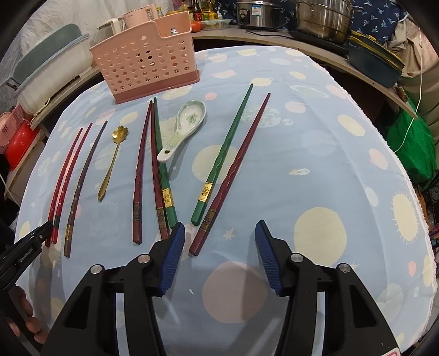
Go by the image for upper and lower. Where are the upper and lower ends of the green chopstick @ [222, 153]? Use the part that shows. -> [252, 83] and [193, 225]
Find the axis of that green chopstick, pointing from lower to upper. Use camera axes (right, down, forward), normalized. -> x=0.31, y=-0.81, z=0.50
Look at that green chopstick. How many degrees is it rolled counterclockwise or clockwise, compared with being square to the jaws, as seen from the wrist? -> 24° clockwise.
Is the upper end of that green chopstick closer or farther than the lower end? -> Farther.
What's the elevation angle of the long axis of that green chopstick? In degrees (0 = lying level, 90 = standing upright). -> 1°.
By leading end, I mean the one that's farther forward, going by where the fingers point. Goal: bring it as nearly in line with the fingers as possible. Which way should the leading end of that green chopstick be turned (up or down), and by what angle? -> Turn it 46° down.
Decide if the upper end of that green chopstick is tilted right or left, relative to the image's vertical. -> Right.
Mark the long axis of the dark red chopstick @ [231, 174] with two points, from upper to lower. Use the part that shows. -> [269, 93] and [192, 255]
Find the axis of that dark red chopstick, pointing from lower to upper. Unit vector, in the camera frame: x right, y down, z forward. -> x=0.40, y=-0.79, z=0.47
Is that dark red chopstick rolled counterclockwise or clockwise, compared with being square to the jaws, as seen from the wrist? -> Clockwise.
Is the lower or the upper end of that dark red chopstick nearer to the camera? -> Lower.
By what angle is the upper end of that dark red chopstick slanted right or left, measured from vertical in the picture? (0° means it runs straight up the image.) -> 26° right.
